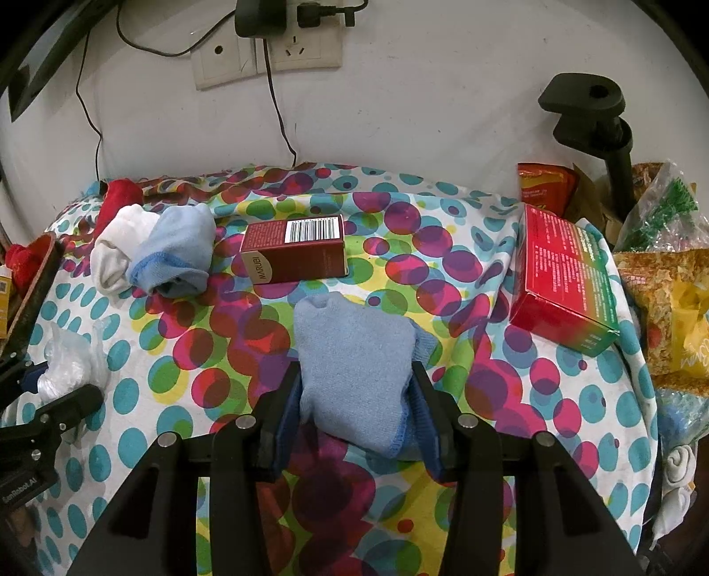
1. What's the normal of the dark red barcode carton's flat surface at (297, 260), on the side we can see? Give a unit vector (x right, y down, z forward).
[0.10, 0.72, -0.69]
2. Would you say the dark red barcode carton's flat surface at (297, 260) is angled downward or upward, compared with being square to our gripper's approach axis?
downward
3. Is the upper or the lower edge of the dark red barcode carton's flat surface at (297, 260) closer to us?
the upper edge
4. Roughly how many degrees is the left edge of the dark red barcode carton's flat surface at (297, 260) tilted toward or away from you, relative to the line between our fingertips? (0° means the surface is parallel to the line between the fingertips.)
6 deg toward me
